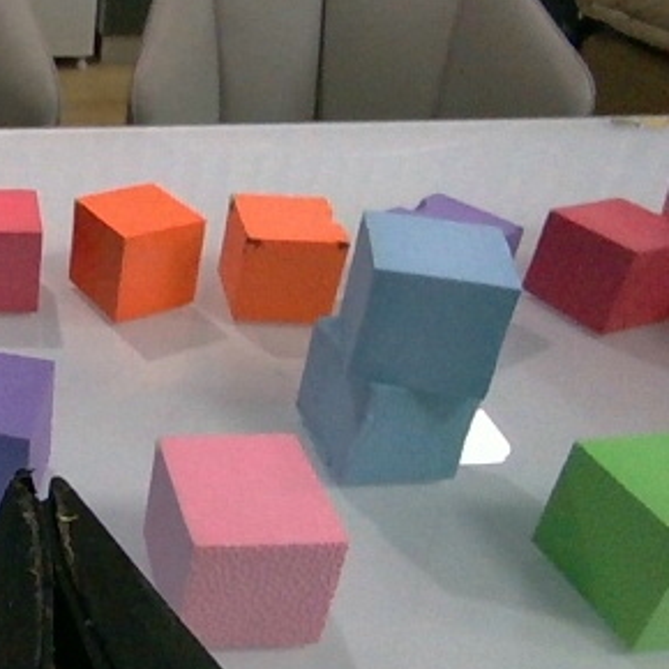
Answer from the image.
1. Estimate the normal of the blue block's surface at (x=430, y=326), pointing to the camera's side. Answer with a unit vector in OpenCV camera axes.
(0.01, 0.56, -0.83)
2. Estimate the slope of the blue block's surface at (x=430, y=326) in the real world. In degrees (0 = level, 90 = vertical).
89°
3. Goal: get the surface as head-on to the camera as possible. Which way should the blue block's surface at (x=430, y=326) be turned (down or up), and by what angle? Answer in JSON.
{"turn": "up", "degrees": 33}
